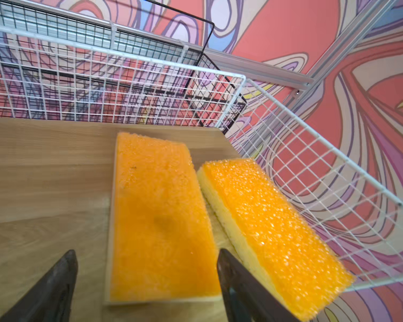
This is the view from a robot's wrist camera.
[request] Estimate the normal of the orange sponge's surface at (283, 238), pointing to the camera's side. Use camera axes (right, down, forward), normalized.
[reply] [0.42, -0.65, -0.63]
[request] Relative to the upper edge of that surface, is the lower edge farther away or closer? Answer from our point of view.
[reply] Closer.
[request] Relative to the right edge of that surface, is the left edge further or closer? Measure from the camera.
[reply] Closer.
